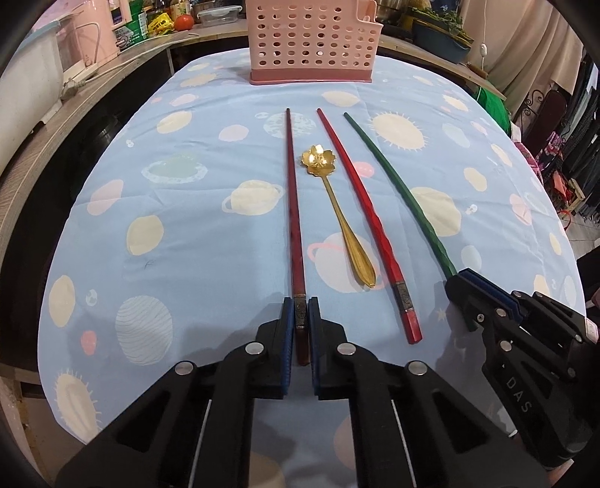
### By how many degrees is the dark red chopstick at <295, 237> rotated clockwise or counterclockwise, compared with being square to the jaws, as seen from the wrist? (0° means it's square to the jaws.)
5° CCW

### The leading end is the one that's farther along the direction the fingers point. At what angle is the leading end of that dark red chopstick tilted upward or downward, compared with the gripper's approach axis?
46° up

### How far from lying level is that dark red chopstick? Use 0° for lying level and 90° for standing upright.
1°

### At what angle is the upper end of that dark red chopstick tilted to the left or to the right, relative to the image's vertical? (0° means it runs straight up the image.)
4° left

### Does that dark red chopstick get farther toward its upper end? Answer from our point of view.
Yes

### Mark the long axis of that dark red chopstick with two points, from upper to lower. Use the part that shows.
<287, 108> and <304, 365>

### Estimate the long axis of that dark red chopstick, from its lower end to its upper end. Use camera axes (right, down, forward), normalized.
(-0.07, -0.88, 0.48)

